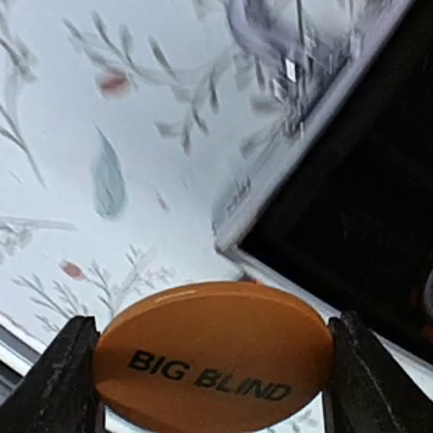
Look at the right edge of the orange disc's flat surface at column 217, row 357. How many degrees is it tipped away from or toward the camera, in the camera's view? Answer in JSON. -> {"direction": "away", "degrees": 8}
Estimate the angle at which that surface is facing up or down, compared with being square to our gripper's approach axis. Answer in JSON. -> {"direction": "up", "degrees": 6}
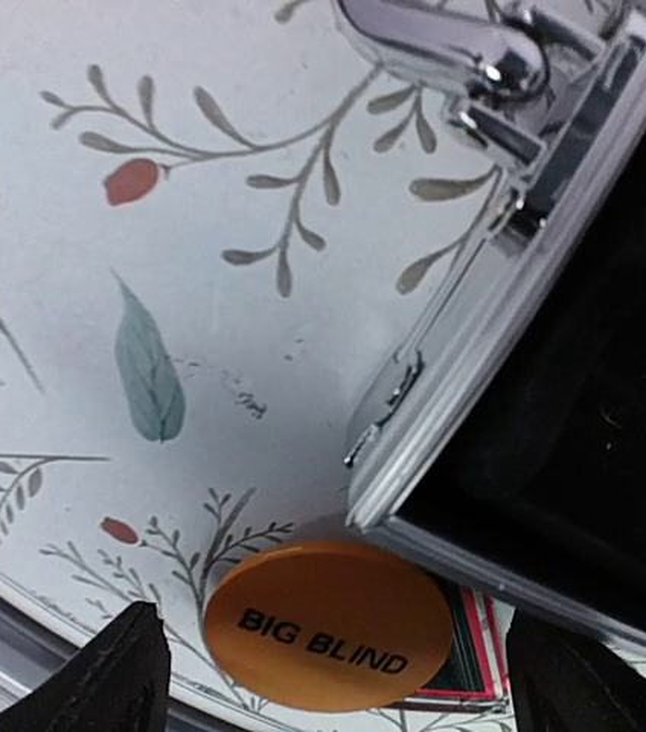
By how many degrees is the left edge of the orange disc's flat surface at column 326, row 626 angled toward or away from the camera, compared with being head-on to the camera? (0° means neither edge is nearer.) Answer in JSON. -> {"direction": "away", "degrees": 2}
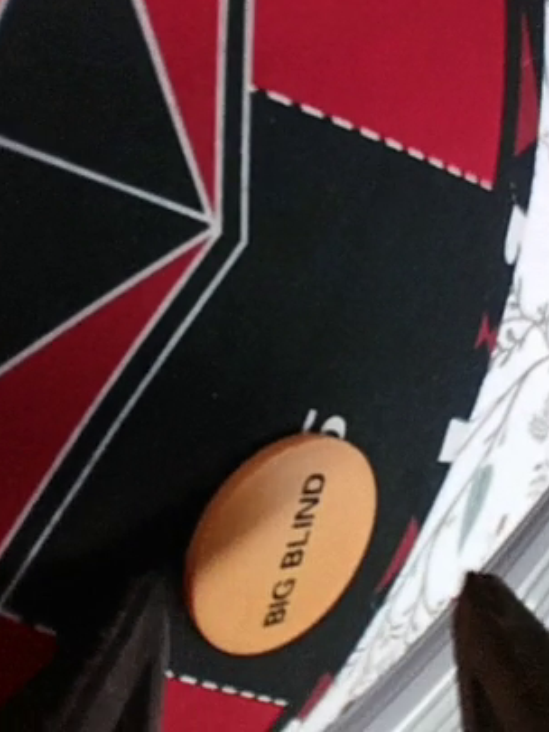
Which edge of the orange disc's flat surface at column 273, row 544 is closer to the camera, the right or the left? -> left
